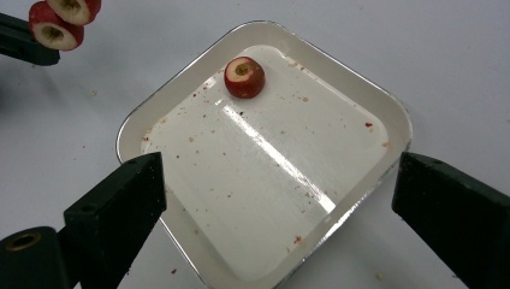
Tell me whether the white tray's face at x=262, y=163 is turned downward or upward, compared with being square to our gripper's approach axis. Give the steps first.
Normal (right, down, forward): x=-0.18, y=-0.39, z=-0.90
Fingers: x=-0.01, y=-0.31, z=0.95
Result: Upward.
